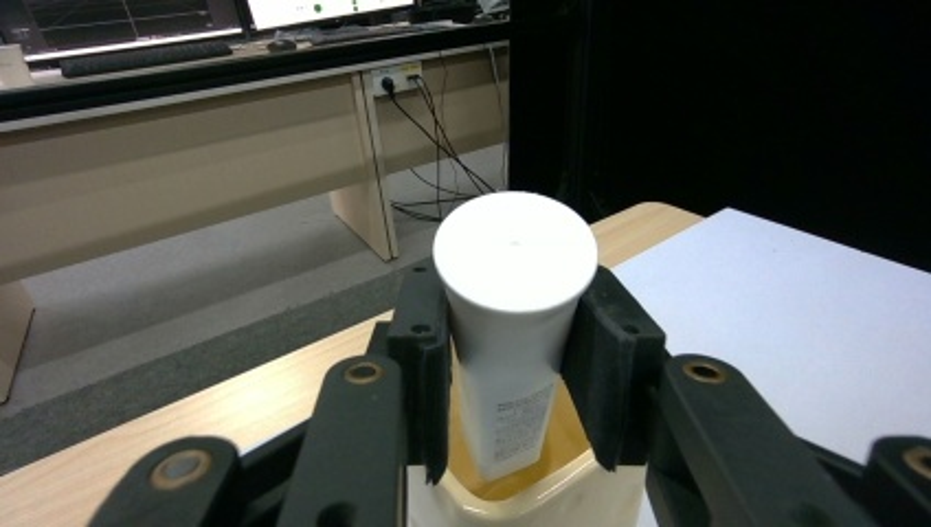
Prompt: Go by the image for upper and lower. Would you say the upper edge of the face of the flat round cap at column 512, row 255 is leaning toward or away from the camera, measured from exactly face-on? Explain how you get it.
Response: Normal (right, down, forward): (-0.03, -0.57, -0.82)
Result: Away.

